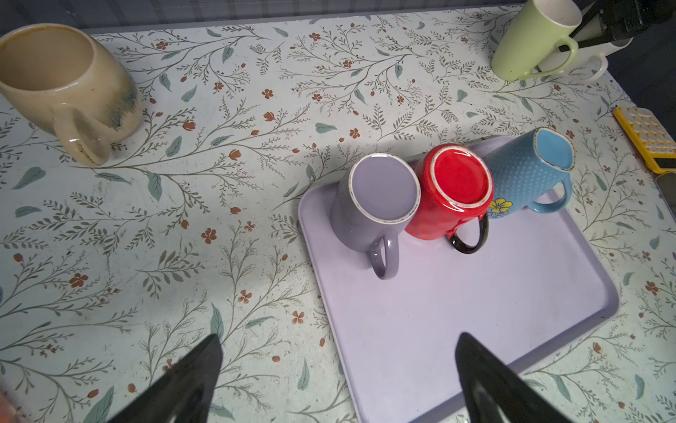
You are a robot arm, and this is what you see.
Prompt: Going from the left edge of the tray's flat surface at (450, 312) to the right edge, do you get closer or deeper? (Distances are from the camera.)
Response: Deeper.

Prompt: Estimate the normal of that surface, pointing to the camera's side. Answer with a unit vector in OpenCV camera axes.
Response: [0.14, -0.35, -0.92]

